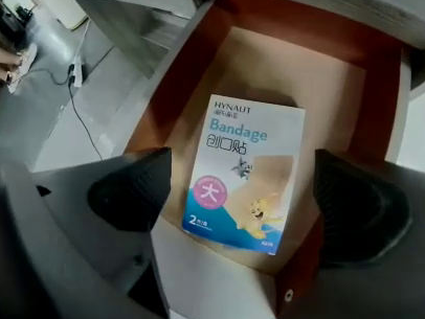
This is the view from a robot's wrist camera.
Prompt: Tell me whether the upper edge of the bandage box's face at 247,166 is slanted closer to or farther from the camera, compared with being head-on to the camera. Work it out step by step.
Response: Normal (right, down, forward): x=-0.32, y=0.19, z=-0.93
Result: Closer to the camera.

